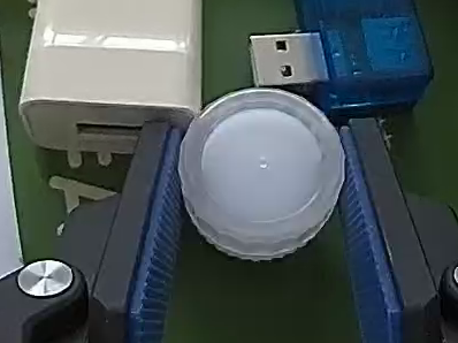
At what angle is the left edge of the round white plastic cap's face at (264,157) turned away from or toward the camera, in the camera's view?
toward the camera by 8 degrees
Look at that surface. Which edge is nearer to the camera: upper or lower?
the lower edge
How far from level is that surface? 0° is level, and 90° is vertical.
2 degrees
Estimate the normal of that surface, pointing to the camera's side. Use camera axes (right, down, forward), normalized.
x=0.08, y=-0.34, z=-0.94
